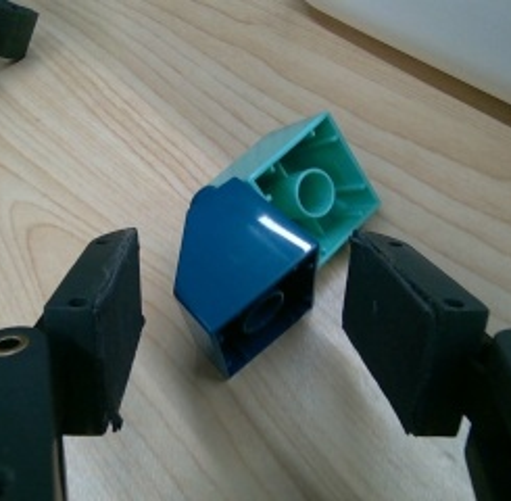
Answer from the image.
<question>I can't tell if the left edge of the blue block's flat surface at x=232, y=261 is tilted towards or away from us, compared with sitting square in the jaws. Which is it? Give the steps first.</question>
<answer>Normal (right, down, forward): (-0.05, -0.54, -0.84)
Line between the fingertips: (0.99, 0.01, 0.11)
Result: away</answer>
